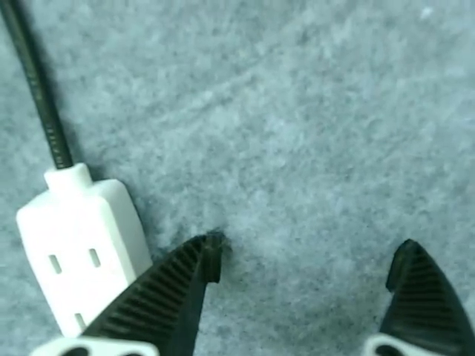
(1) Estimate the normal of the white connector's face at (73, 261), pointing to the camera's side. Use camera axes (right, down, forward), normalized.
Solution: x=-0.03, y=0.37, z=-0.93
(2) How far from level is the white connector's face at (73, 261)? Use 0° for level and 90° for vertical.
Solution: 2°
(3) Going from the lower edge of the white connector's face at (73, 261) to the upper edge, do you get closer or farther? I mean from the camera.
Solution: closer
